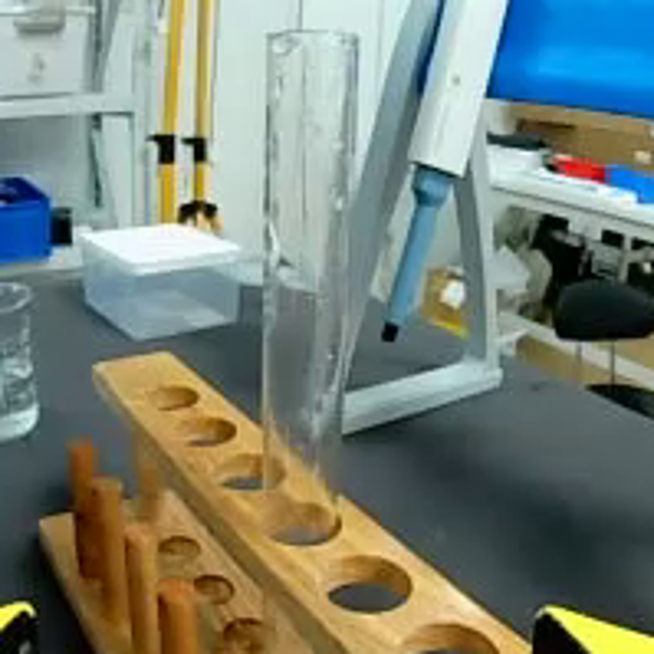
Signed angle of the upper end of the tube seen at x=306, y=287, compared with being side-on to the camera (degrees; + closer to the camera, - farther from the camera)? 20
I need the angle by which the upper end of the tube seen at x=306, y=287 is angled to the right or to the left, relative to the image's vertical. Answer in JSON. {"direction": "right", "degrees": 2}
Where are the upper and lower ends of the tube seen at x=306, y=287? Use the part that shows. x=312, y=31 and x=298, y=544
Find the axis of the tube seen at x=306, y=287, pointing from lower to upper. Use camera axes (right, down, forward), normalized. x=0.04, y=-0.94, z=-0.35
